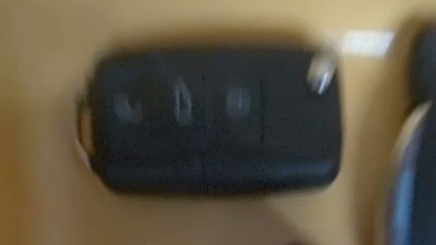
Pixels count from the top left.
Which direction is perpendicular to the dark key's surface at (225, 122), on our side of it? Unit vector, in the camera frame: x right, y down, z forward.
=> [-0.01, -0.41, -0.91]
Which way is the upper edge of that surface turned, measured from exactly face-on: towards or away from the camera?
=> Away from the camera
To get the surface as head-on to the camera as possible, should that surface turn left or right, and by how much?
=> 0 degrees
